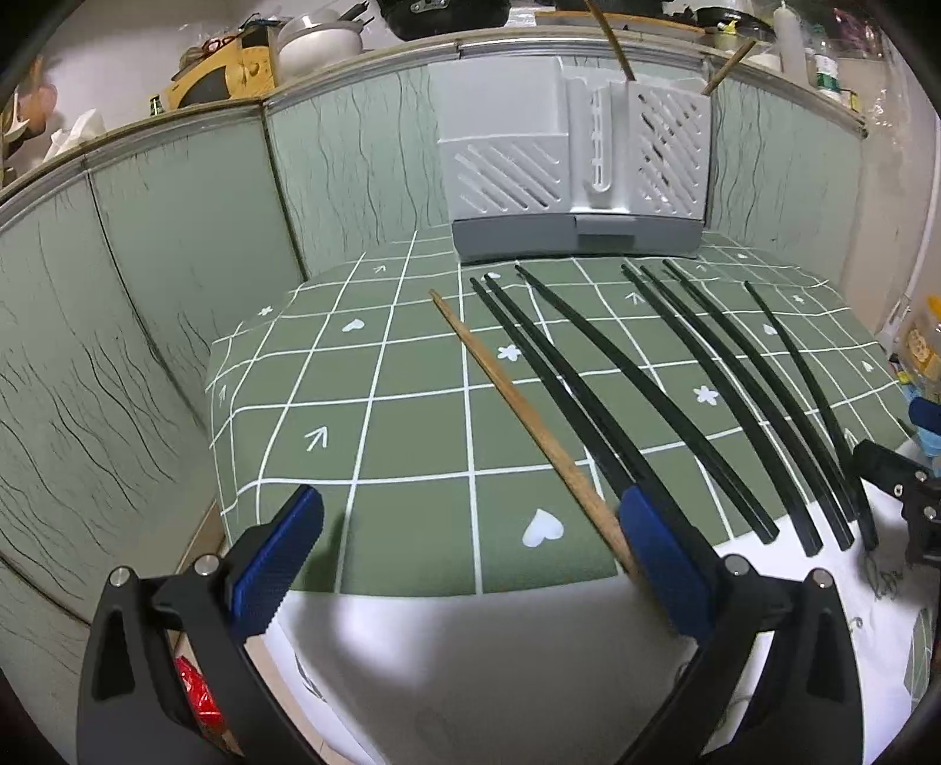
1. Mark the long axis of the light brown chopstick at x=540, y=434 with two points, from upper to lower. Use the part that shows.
x=431, y=290 and x=644, y=580
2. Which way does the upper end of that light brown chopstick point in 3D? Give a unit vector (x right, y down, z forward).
(-0.38, -0.58, 0.72)
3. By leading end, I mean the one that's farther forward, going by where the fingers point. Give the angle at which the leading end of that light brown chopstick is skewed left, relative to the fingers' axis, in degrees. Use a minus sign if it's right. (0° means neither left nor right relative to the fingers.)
24
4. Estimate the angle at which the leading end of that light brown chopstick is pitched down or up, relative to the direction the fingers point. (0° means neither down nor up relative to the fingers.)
25 degrees up
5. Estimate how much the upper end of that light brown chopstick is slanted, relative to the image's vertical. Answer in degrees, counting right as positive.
-36
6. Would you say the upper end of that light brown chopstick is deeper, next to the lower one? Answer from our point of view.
Yes
